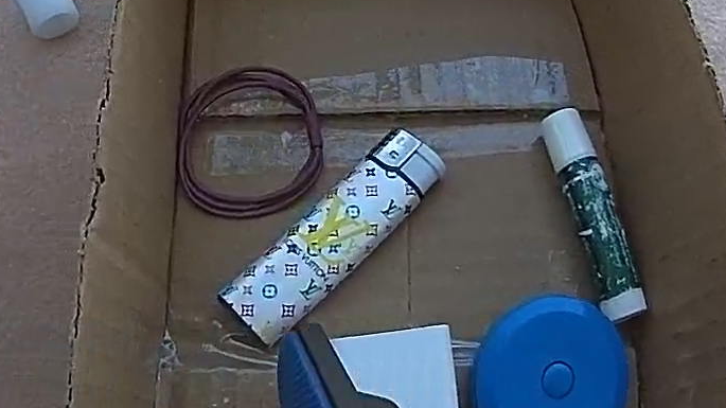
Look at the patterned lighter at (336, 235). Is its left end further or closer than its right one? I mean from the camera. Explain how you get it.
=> Ends: left (242, 324); right (425, 143)
Axis, right to left (right, down, forward): x=-0.68, y=0.67, z=-0.31
Result: Closer
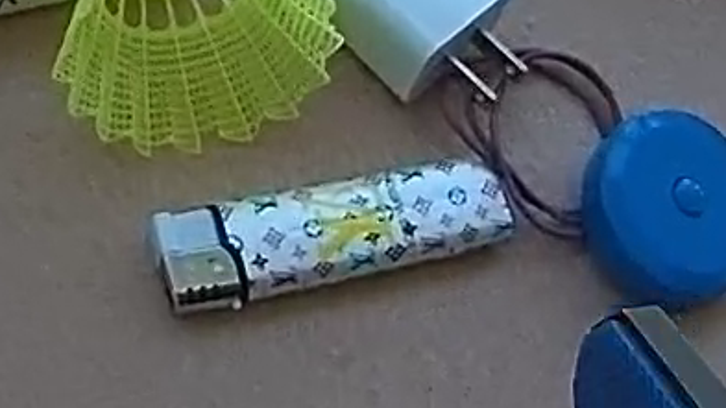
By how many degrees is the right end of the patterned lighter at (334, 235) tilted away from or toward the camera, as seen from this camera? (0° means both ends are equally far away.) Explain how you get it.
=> Ends: right (511, 196); left (154, 269)
Axis, left to right (right, down, forward): x=0.93, y=-0.18, z=0.32
Result: 18 degrees away
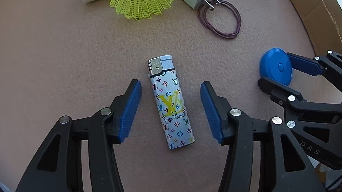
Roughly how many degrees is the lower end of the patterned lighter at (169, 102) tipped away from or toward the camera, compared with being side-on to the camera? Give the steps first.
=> Ends: lower (182, 147); upper (158, 56)
Axis, upper to lower (right, down, forward): x=0.24, y=0.97, z=0.02
Result: 4 degrees away
